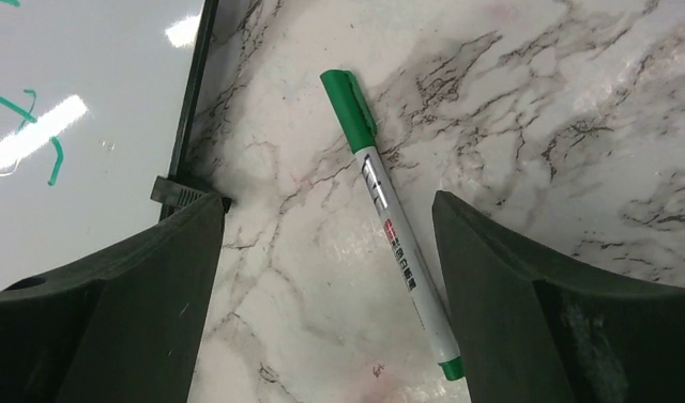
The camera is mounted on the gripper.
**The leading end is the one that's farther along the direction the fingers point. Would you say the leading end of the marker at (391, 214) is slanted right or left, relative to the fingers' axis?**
left

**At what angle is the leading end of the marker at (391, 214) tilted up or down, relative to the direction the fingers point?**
up by 27 deg

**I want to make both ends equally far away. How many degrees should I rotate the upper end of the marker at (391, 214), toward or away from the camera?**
turn it toward the camera by 2 deg

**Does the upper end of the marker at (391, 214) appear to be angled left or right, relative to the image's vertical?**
left

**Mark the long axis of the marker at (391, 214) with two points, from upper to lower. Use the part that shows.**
(332, 68) and (457, 379)

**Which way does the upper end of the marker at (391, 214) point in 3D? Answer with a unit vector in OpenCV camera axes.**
[-0.35, -0.93, 0.10]

